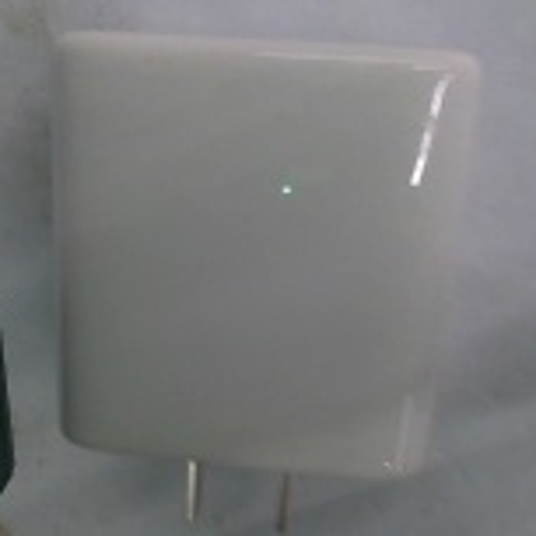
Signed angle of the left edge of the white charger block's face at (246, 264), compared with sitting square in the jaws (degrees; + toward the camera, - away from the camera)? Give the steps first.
Normal (right, down, forward): x=-0.06, y=0.19, z=-0.98
Line between the fingertips: x=1.00, y=0.00, z=0.05
Result: -6

